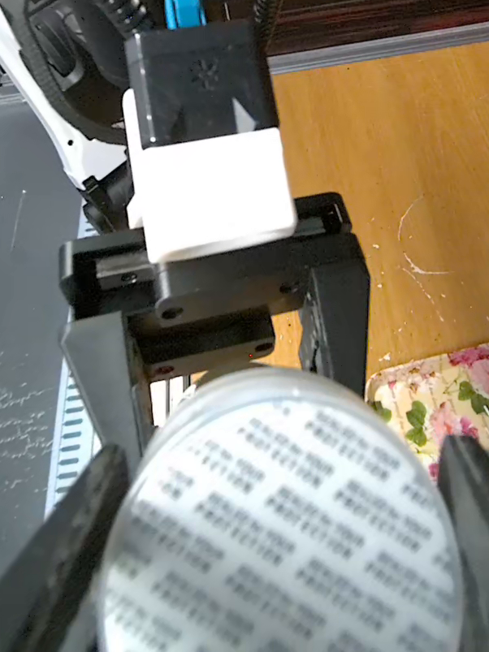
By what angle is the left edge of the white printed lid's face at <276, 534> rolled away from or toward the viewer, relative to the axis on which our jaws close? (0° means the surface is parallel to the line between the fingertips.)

3° toward the viewer

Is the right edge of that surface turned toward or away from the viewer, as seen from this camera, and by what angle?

4° away from the viewer

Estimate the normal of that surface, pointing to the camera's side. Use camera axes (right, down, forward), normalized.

[0.01, 0.01, -1.00]

